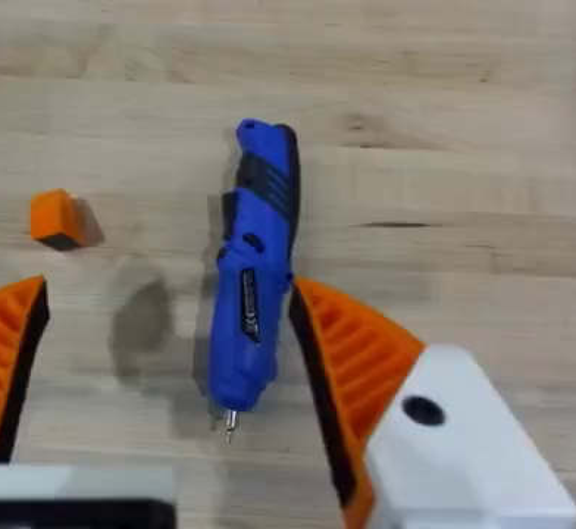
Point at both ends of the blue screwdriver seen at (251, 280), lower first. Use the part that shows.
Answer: (230, 441) and (272, 121)
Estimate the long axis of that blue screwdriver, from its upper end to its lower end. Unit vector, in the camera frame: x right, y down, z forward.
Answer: (-0.12, 0.99, -0.11)
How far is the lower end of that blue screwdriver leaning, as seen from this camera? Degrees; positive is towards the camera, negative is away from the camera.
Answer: 5
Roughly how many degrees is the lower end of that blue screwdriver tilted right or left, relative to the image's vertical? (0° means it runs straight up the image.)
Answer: Left by 7 degrees.
